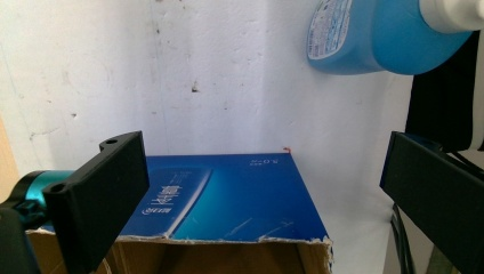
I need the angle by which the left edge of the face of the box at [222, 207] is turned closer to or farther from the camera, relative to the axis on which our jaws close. farther by 1°
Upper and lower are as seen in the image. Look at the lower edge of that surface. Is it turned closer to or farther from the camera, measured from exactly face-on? closer
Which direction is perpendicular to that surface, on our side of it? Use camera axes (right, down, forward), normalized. (-0.02, -0.96, -0.27)
